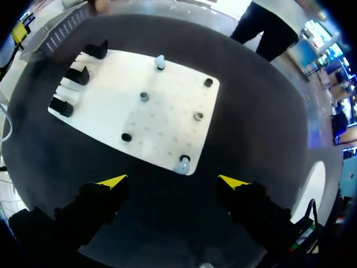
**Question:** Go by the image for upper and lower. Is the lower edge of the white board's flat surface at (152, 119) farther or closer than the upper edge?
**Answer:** Closer.

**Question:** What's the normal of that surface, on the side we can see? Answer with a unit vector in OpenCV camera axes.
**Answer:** [0.12, -0.14, -0.98]

